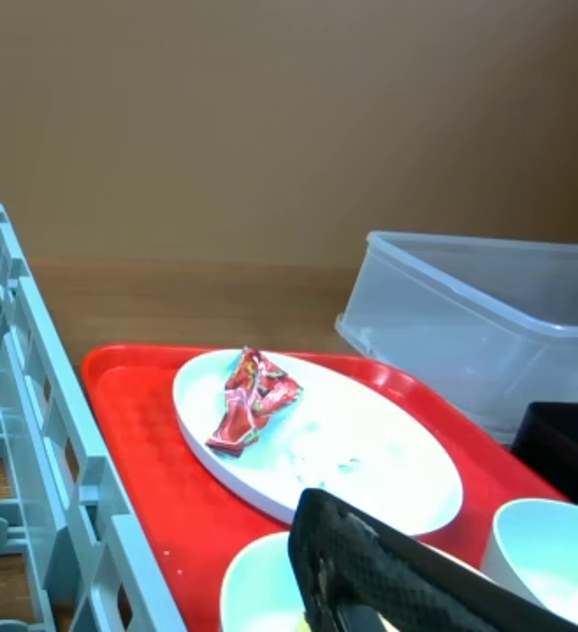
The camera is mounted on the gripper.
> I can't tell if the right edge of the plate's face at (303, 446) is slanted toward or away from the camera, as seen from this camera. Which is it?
away
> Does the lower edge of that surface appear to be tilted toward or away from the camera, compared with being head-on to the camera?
toward
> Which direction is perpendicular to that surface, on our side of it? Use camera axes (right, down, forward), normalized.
(0.35, -0.85, -0.39)
